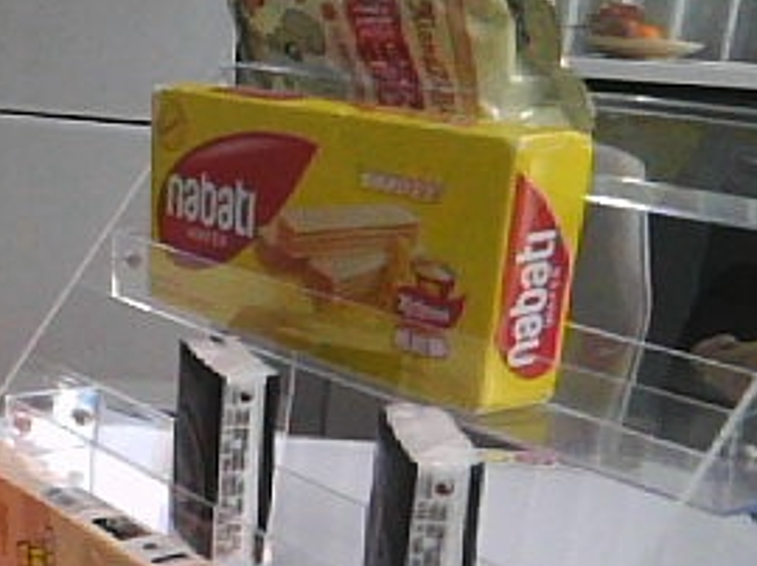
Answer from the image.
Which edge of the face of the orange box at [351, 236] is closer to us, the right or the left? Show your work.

Normal (right, down, forward): (-0.72, 0.08, -0.69)
Result: Right.

